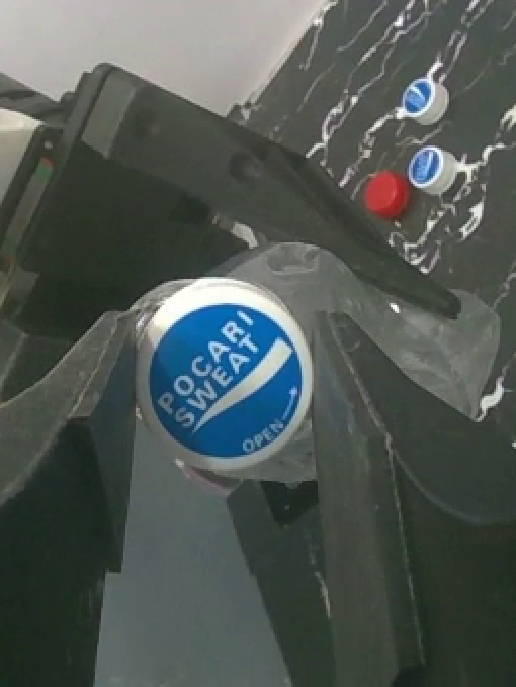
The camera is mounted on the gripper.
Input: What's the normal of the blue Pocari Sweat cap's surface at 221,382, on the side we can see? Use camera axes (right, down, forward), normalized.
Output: [0.02, 0.19, -0.98]
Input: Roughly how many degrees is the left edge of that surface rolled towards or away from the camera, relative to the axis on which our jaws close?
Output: 1° away from the camera
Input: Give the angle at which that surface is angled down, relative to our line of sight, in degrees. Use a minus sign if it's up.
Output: 13
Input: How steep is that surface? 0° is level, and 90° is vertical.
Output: 57°
